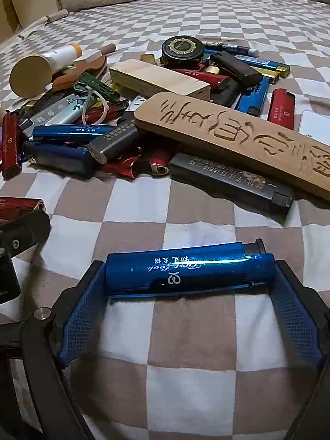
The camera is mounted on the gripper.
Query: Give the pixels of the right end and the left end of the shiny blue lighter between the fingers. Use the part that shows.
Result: [274, 259] and [104, 277]
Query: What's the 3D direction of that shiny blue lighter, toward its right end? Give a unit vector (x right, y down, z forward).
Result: x=0.99, y=-0.11, z=-0.12
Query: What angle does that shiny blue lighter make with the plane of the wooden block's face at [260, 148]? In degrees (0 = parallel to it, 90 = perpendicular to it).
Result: 4°.
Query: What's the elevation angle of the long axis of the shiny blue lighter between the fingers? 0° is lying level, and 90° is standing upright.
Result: 0°.
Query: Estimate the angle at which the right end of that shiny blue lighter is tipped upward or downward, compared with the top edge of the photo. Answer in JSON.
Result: {"direction": "up", "degrees": 6}
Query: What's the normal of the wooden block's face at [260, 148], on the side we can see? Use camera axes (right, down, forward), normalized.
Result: x=-0.10, y=-0.49, z=-0.87
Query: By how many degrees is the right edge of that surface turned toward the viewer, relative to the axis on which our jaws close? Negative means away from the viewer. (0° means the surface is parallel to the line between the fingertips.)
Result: 1
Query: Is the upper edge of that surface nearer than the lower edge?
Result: No.
